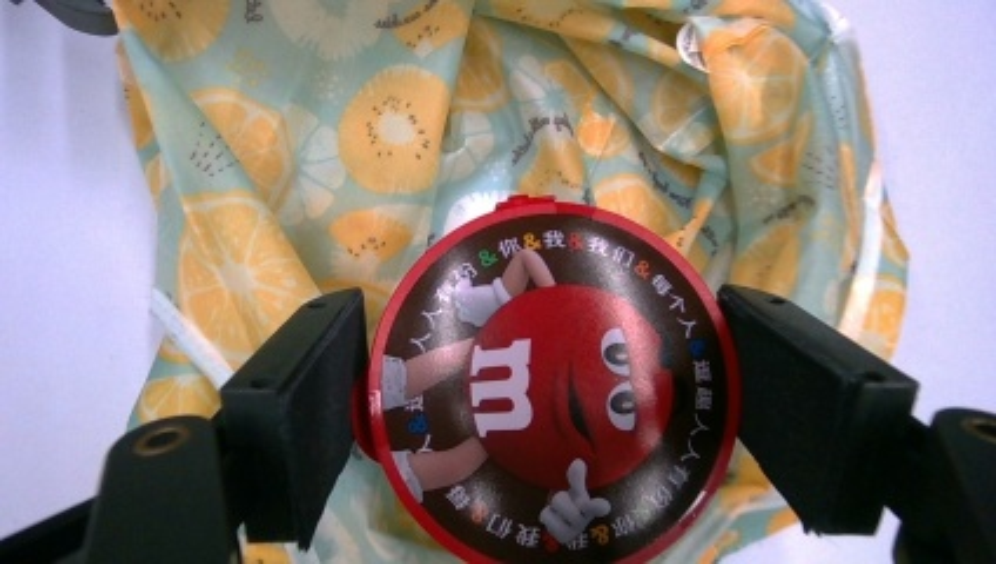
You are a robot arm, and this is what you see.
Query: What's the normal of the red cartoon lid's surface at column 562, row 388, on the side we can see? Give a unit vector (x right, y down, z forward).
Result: (0.05, -0.05, -1.00)
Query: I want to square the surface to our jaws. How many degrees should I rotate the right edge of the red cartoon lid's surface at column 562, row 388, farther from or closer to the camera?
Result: turn it 2 degrees closer to the camera
